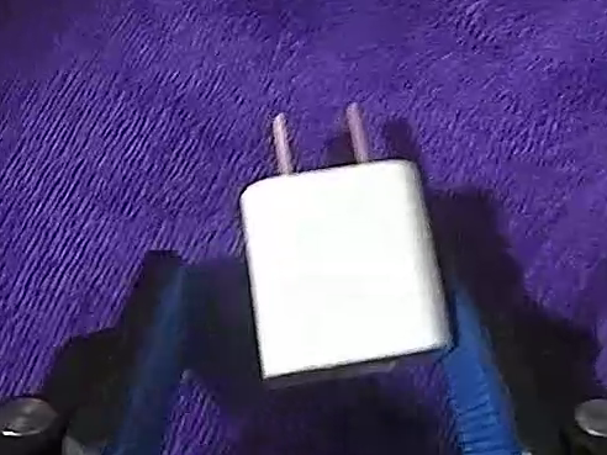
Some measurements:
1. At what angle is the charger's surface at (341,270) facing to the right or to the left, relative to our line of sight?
To the left by 3 degrees
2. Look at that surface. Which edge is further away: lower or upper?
The upper edge
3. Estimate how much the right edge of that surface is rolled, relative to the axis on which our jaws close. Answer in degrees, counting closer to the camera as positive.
5
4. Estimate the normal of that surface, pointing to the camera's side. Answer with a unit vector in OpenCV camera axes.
(-0.09, -0.26, -0.96)
